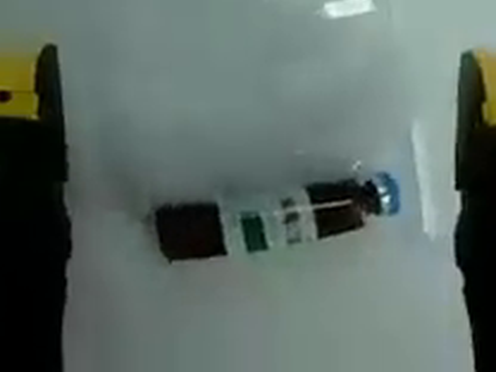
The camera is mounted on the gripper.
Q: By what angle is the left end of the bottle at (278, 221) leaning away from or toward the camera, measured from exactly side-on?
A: toward by 8°
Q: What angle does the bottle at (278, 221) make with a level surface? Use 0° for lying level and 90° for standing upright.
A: 3°
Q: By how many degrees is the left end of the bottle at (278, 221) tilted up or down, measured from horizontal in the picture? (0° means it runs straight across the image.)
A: down by 11°
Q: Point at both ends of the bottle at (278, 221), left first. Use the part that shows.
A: (156, 237) and (398, 190)
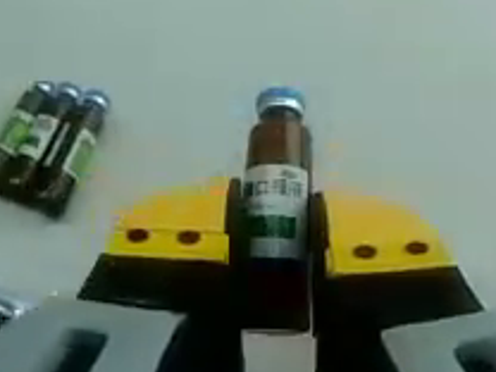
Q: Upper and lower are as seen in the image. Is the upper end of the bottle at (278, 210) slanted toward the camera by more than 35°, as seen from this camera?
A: no
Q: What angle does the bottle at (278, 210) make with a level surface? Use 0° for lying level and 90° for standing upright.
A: 3°
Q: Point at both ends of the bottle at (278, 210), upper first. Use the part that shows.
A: (281, 89) and (276, 330)
